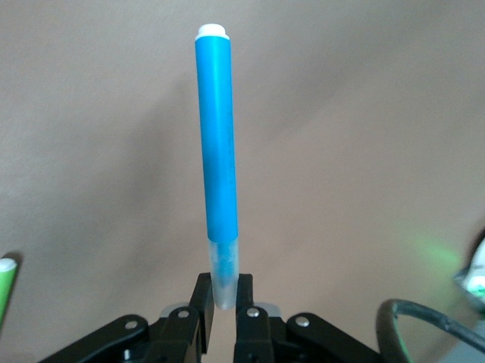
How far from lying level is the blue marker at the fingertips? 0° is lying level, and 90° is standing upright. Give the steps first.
Ends: upper (x=212, y=24); lower (x=225, y=309)
Axis, lower to upper (right, down, forward): (-0.02, -0.95, -0.30)
Up: (0.29, 0.34, -0.89)
Result: 4°
